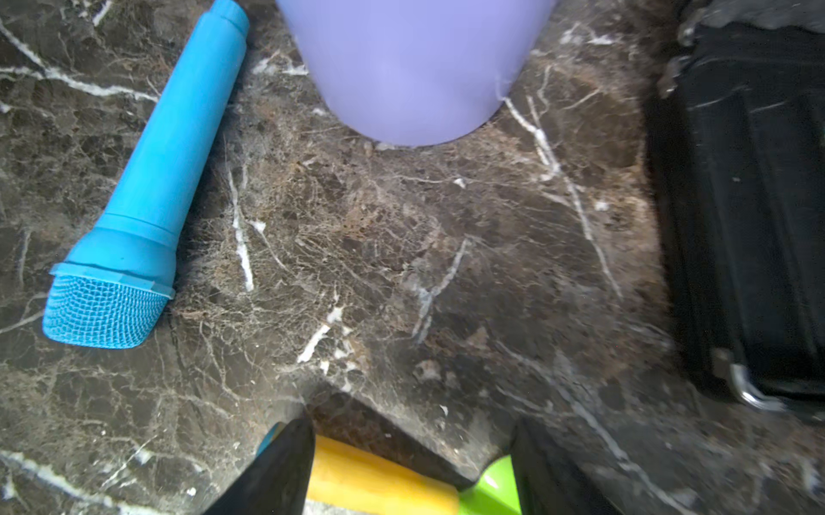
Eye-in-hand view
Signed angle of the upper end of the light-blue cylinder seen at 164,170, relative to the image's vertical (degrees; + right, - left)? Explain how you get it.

Ends: upper 237,4; lower 88,346
Result: 23

